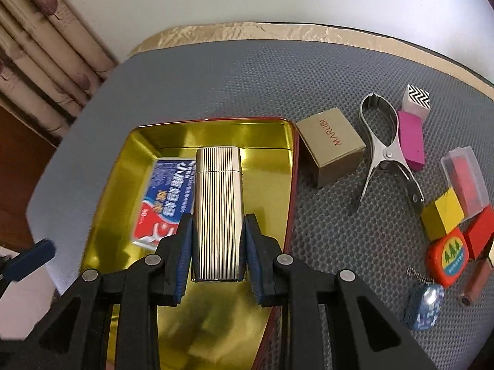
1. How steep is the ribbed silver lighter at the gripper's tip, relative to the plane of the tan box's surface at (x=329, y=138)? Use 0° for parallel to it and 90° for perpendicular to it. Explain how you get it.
Ends: lower (x=217, y=282); upper (x=219, y=146)
Axis, upper to lower (right, down, forward): [0.04, 0.94, -0.35]
Other normal: [-0.21, -0.38, -0.90]
Result: 3°
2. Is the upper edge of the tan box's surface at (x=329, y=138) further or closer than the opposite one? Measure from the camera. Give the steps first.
Normal (right, down, forward): [-0.21, -0.38, -0.90]
Result: Further
